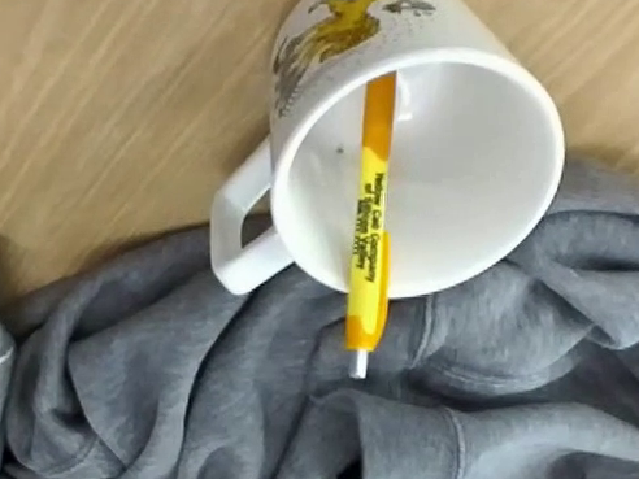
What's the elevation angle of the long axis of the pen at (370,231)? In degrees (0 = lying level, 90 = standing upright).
51 degrees
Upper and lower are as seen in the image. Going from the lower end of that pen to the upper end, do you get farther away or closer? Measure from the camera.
farther away
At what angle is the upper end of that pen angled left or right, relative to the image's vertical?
right by 3 degrees
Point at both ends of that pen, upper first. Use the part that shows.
(379,73) and (363,380)
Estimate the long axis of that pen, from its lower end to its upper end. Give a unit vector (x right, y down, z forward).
[0.04, -0.96, 0.27]
